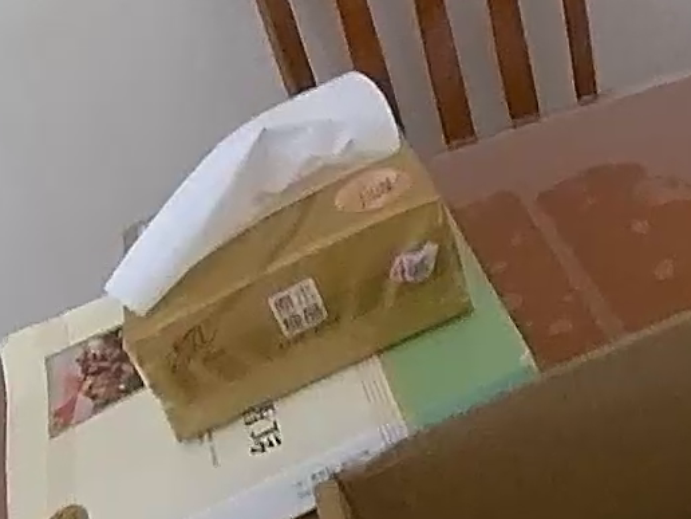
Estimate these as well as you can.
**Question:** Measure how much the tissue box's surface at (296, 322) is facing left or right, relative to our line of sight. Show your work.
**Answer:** Normal (right, down, forward): [0.20, 0.42, -0.89]
Result: 11 degrees right

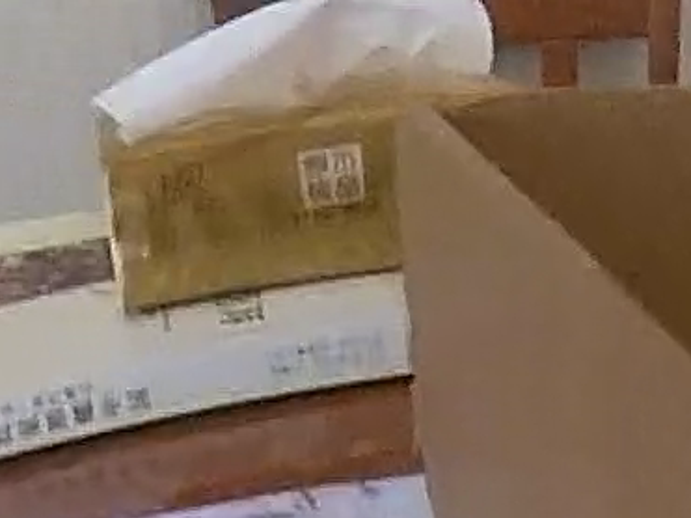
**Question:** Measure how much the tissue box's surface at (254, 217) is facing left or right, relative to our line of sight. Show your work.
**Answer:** Normal (right, down, forward): [0.17, 0.22, -0.96]
Result: 7 degrees right

